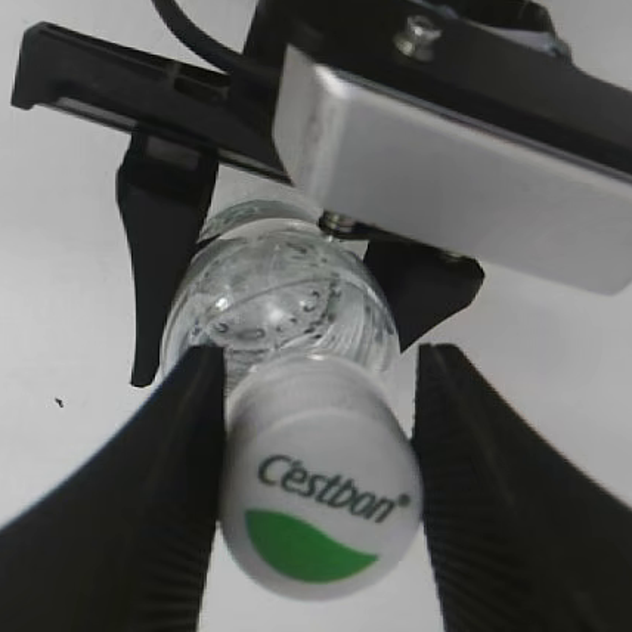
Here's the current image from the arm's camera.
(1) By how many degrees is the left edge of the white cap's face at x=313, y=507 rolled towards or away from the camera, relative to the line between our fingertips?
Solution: towards by 2 deg
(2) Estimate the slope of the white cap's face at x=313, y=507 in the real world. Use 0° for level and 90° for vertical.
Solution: 4 deg
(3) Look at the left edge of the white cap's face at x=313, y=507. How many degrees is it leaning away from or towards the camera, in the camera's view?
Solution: towards by 2 deg
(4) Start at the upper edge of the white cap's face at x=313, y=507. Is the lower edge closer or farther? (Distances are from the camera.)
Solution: farther
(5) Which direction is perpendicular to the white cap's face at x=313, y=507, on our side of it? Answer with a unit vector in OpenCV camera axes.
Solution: [0.04, 0.25, -0.97]
